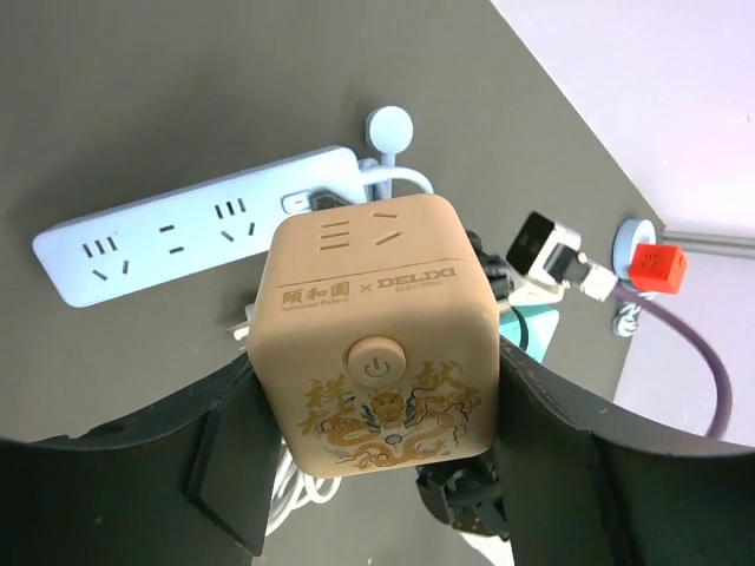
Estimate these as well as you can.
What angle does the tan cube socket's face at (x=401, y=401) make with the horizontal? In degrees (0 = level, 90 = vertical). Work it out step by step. Normal (right, down, forward): (0.05, 0.50, -0.86)
Up: (0.65, 0.19, -0.74)
Result: 40°
